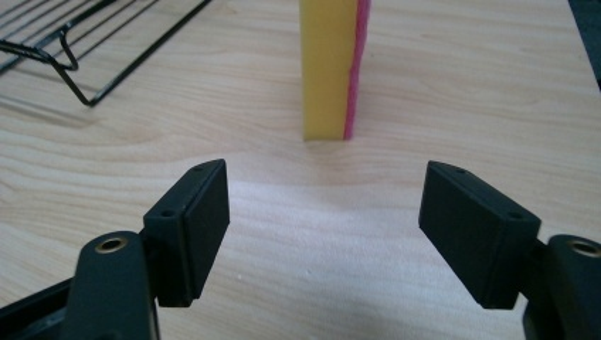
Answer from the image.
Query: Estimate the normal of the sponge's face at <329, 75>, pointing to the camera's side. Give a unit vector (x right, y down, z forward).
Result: (-0.06, 0.82, -0.57)
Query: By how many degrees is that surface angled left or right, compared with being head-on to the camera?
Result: 0°.
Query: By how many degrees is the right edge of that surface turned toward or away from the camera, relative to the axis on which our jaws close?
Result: 4° toward.
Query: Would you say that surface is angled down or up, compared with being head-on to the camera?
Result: Down.
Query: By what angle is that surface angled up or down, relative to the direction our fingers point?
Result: 37° down.
